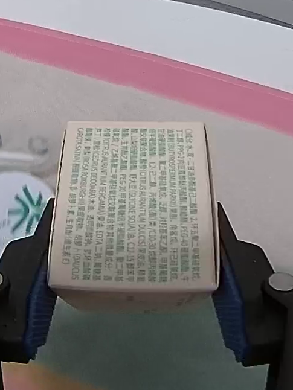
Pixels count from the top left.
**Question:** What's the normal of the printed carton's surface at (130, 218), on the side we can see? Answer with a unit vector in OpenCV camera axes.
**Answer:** (-0.01, -0.40, -0.91)

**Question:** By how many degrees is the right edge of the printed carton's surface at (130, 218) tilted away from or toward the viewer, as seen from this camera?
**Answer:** Toward by 3 degrees

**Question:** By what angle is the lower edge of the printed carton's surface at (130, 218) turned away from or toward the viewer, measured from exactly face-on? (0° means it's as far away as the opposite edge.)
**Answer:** Toward by 20 degrees

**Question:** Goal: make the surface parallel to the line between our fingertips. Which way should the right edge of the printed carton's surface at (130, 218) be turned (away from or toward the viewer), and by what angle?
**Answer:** Turn it away from the viewer by 3 degrees

